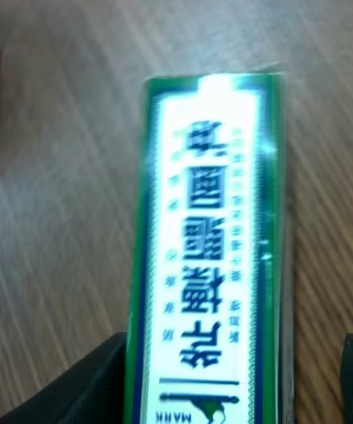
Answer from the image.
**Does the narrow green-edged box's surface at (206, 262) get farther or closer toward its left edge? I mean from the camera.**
farther

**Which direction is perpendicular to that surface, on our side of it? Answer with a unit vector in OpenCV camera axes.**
x=-0.22, y=-0.17, z=-0.96

